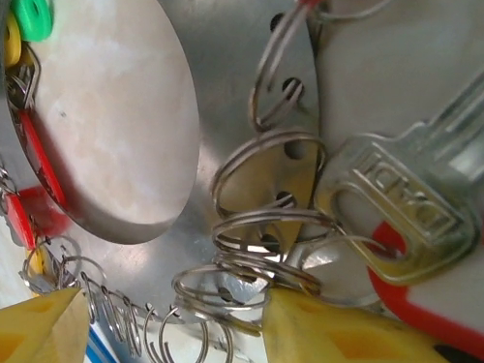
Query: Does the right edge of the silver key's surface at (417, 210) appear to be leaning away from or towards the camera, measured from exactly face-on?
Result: Towards the camera.
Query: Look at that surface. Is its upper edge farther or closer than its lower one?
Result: Closer.
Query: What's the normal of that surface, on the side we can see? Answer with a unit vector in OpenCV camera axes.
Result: (-0.61, 0.13, -0.78)
